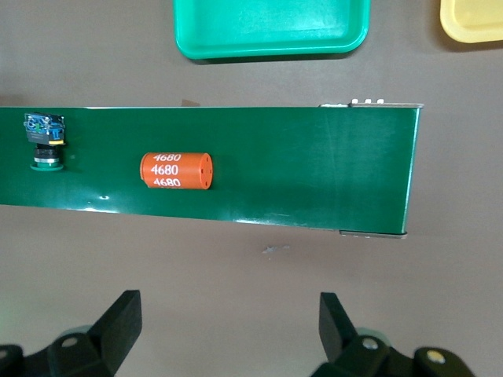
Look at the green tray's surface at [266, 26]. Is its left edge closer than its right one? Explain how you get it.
Normal (right, down, forward): [-0.20, 0.20, -0.96]
Result: no
